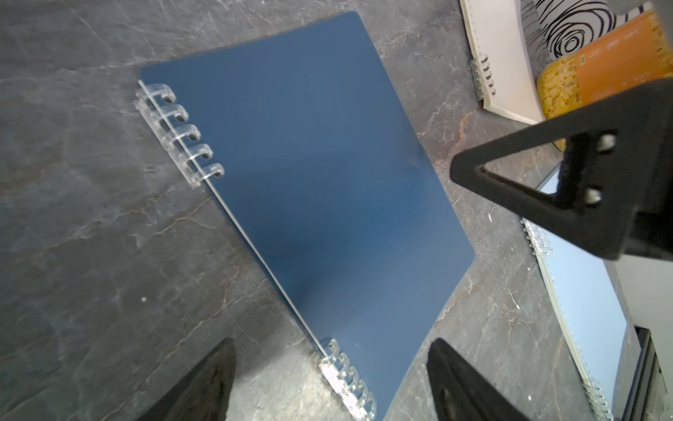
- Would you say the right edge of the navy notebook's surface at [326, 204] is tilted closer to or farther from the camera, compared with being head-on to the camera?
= Farther from the camera
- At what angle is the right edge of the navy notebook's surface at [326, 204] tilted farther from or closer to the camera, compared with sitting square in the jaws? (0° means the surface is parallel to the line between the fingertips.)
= Farther from the camera by 29°
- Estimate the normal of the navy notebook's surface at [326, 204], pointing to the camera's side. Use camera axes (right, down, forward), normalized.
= [0.49, -0.18, -0.85]
